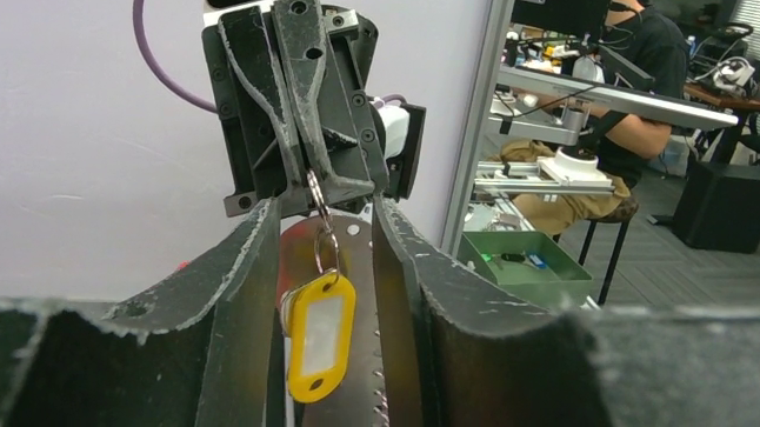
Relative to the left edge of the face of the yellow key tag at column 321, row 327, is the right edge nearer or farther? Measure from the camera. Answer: Farther
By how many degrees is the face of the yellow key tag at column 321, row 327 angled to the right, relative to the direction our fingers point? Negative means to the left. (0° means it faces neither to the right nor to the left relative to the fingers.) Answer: 18
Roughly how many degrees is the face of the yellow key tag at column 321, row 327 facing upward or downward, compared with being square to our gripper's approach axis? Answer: Up by 36°
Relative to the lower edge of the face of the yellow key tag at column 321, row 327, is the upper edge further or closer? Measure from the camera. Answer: Closer
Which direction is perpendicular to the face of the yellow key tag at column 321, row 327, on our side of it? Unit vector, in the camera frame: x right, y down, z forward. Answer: (0.35, 0.36, -0.86)
